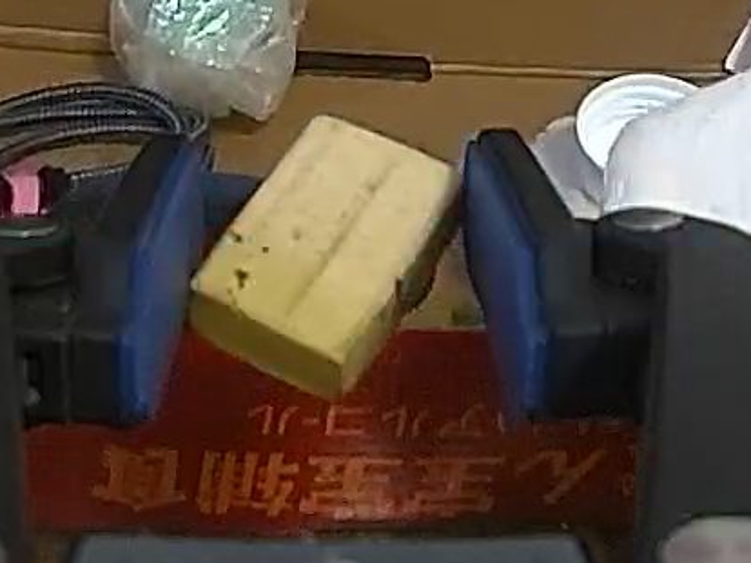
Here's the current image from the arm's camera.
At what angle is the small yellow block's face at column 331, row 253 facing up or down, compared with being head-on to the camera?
40° up
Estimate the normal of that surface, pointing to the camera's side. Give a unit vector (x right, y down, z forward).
(0.17, -0.62, -0.77)
